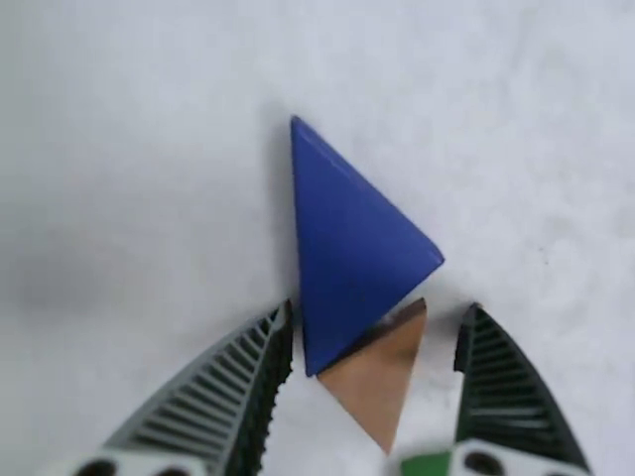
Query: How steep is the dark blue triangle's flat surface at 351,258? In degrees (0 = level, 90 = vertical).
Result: 1°
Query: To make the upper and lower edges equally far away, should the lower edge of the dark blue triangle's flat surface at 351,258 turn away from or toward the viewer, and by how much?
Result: Turn it toward the viewer by 26°
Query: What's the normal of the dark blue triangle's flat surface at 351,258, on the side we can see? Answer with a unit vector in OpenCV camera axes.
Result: x=0.00, y=0.39, z=-0.92
